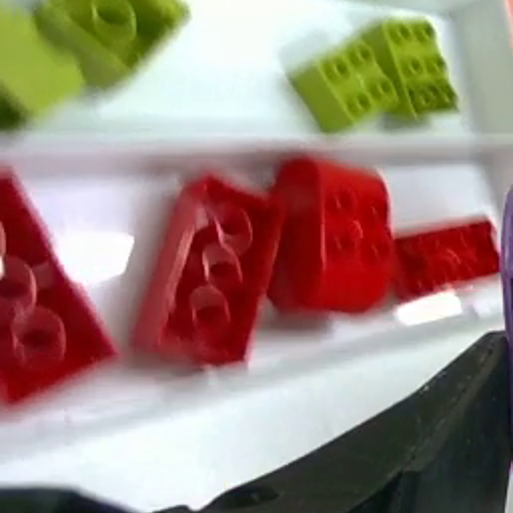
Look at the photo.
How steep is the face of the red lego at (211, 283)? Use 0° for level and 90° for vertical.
6°
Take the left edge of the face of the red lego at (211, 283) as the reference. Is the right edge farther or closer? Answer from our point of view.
Farther
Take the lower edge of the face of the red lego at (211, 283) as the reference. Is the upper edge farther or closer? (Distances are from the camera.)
Farther
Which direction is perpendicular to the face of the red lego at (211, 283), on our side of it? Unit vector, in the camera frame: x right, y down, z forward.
(0.43, -0.23, -0.87)
